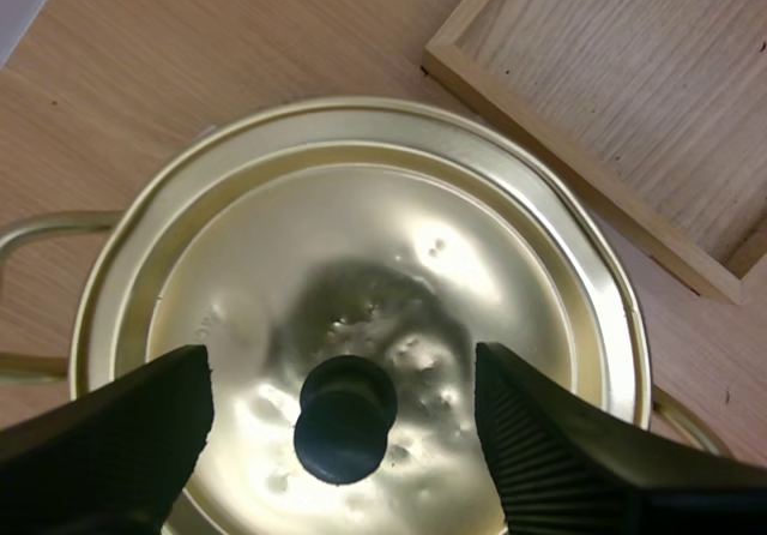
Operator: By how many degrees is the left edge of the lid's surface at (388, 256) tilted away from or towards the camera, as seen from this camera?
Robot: away from the camera by 3°
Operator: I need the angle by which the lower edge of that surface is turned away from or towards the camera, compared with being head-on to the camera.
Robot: away from the camera by 4°
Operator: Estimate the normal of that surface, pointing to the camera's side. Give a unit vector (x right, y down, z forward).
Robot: x=-0.07, y=0.10, z=-0.99
